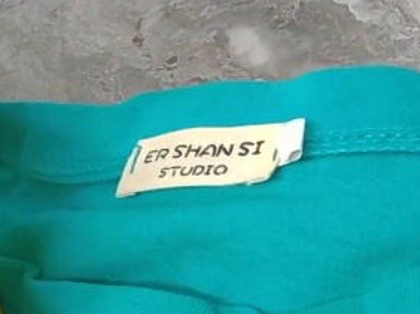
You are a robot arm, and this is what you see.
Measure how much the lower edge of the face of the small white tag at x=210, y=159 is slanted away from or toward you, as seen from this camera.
32 degrees toward
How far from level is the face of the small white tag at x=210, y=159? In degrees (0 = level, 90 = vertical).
12 degrees
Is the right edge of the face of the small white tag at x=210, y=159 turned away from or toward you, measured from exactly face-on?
Toward
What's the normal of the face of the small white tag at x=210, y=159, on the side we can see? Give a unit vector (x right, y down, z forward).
x=-0.46, y=-0.48, z=-0.75
